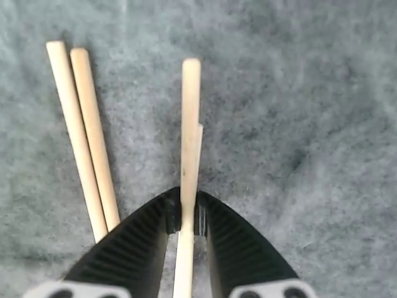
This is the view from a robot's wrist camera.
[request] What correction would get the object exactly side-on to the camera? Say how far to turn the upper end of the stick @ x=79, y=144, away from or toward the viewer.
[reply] Turn it 18 deg away from the viewer.
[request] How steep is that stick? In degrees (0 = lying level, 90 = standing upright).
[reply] 1 deg.
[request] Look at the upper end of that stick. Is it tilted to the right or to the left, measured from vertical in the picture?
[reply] Left.
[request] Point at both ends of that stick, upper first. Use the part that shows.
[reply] x=54, y=41 and x=101, y=240
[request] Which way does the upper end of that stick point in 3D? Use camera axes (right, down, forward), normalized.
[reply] (-0.07, -0.93, -0.35)
